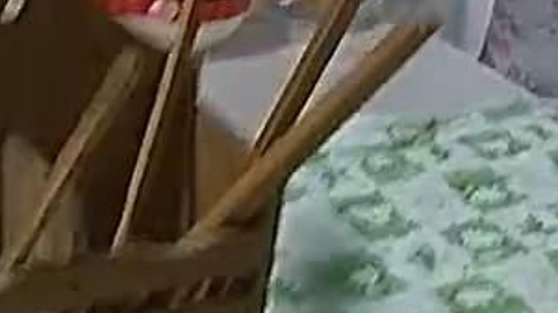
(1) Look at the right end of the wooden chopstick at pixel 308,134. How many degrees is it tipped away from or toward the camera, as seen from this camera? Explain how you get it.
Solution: Ends: right 429,18; left 186,251
Axis, left to right (right, down, forward): [0.64, -0.62, -0.46]
Result: 26 deg toward the camera
